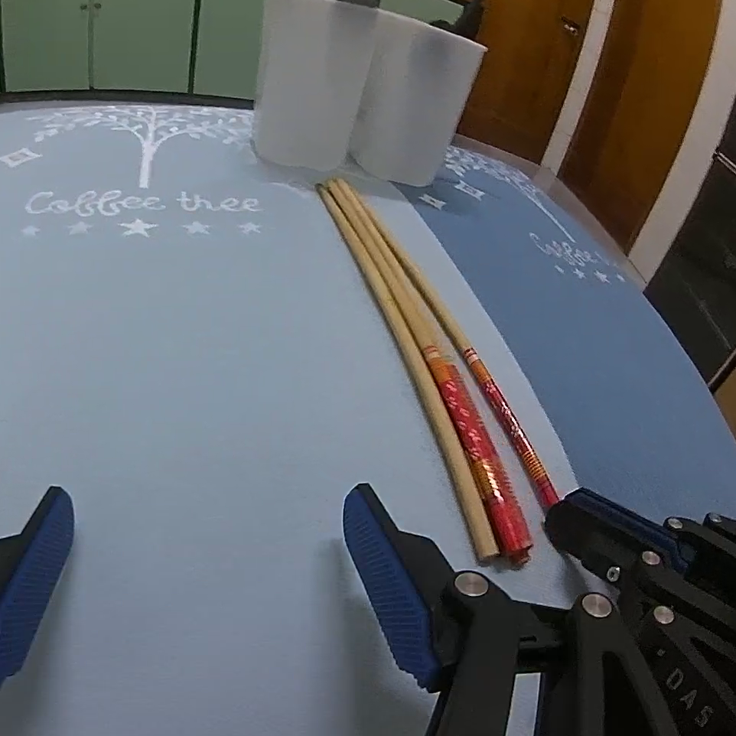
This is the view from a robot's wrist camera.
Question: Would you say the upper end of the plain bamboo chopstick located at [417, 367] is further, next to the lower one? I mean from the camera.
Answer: yes

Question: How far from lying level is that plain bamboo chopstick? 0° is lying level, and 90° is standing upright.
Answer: 0 degrees

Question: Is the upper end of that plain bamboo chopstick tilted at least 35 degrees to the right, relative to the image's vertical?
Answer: no

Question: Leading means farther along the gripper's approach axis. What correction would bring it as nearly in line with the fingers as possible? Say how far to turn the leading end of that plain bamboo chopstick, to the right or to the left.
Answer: turn it right by 5 degrees

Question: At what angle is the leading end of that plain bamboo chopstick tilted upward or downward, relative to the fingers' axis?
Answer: up by 34 degrees

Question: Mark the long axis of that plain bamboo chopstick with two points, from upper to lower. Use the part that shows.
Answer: [322, 184] and [489, 560]

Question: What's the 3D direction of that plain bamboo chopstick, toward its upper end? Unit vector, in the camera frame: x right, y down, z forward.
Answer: x=-0.29, y=-0.75, z=0.59

